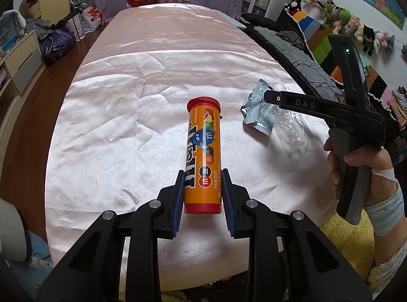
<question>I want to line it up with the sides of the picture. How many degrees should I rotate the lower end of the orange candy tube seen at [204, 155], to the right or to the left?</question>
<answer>0 degrees</answer>
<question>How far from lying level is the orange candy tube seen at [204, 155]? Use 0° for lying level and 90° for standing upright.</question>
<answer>4 degrees</answer>
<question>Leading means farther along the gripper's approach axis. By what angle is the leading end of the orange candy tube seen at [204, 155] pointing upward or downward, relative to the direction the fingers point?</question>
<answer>45 degrees up</answer>
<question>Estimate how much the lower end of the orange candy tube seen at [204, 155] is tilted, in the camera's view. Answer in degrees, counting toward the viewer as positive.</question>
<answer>25</answer>
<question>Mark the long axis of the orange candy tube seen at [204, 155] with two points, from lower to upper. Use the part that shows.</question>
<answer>[204, 214] and [204, 96]</answer>
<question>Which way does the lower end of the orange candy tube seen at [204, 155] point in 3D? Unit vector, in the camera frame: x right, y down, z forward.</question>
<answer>x=-0.01, y=0.92, z=-0.40</answer>
